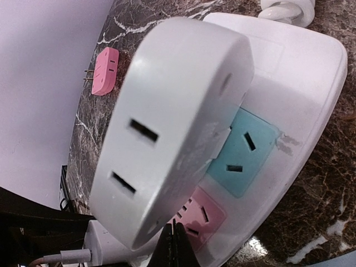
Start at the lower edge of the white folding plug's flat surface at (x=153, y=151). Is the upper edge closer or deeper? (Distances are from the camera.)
Closer
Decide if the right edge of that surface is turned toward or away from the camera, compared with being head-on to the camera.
Toward
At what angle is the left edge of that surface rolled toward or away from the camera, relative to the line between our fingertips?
Away by 26 degrees
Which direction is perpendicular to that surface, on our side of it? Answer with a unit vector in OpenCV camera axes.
(-0.42, 0.10, -0.90)
